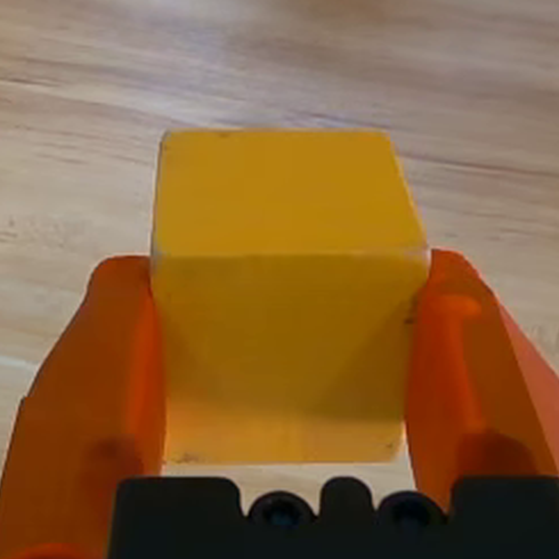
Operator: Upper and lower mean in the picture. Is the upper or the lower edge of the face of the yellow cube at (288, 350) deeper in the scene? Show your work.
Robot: Normal (right, down, forward): x=0.05, y=0.60, z=-0.80
Result: Lower
